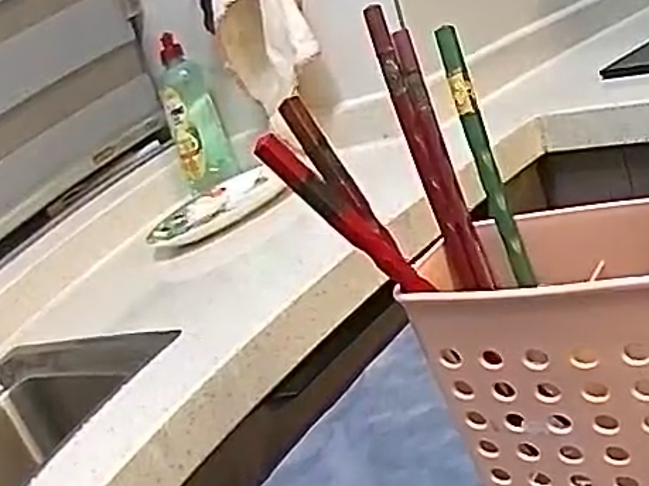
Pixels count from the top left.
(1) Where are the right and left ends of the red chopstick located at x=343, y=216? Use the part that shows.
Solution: x=430, y=295 and x=259, y=138
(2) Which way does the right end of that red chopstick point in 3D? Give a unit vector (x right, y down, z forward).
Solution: [0.73, 0.61, 0.31]
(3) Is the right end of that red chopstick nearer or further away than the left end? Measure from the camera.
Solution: Further away
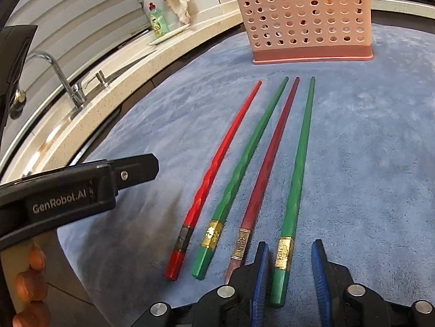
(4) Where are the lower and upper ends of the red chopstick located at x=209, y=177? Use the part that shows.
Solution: x=170, y=279 and x=260, y=80
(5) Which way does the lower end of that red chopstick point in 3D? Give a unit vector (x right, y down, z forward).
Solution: [-0.35, 0.73, -0.58]
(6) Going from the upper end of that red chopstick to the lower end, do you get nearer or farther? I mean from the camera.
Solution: Nearer
